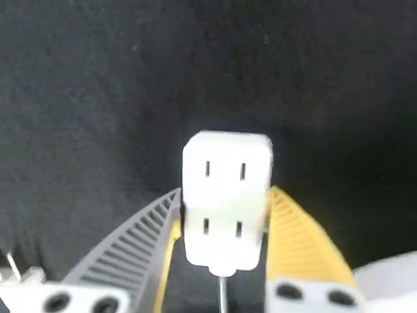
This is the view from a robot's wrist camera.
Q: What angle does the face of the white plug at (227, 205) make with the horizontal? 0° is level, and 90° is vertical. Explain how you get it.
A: Normal (right, down, forward): (-0.17, 0.27, -0.95)
Up: (-0.20, 0.18, -0.96)
Result: 5°
